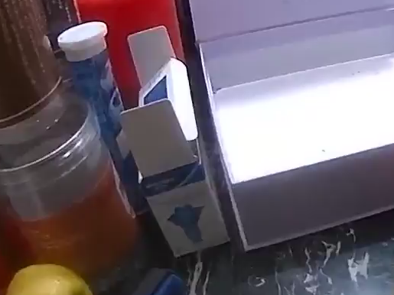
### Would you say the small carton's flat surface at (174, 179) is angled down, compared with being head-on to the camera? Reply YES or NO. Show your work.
Normal (right, down, forward): (0.12, 0.56, -0.82)
Result: YES

